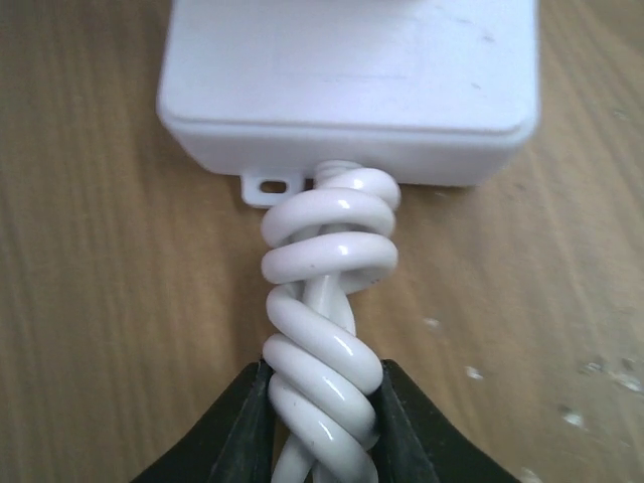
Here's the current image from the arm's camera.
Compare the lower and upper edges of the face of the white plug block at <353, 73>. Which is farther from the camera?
The upper edge.
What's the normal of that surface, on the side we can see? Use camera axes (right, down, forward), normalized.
x=-0.04, y=-0.14, z=-0.99
